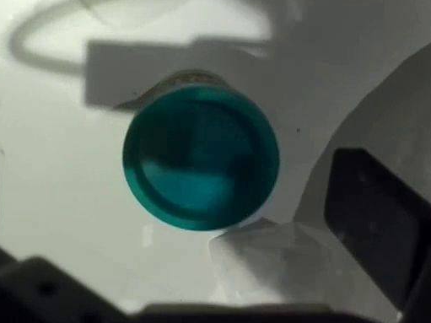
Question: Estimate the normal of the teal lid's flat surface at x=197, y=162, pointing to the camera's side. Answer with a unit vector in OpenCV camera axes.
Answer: [0.04, 0.30, -0.95]

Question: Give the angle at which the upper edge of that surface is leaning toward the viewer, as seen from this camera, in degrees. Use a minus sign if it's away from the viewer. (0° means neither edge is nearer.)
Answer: 18

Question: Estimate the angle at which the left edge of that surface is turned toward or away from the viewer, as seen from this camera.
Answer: 1 deg toward

